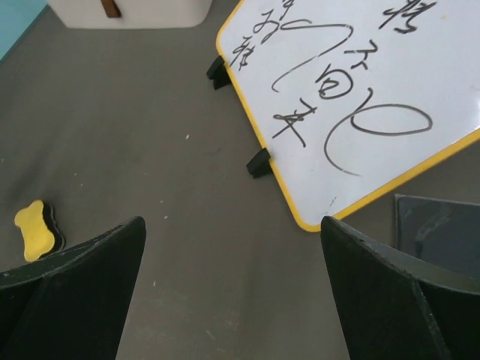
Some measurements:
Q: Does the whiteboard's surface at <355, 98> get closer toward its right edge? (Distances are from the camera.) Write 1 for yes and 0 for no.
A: 1
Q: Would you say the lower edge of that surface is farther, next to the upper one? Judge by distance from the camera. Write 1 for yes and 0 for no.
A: 0
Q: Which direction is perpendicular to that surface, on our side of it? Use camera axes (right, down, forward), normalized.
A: x=-0.69, y=-0.12, z=-0.71
